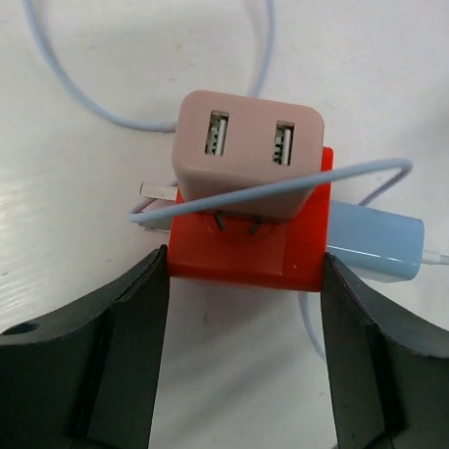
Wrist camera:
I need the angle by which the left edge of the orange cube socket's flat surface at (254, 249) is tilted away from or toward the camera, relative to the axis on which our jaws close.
8° toward
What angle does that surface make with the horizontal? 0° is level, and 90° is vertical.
19°
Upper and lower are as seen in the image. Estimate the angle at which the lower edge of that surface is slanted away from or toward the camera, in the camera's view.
4° toward
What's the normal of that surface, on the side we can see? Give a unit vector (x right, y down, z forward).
[0.02, -0.14, -0.99]
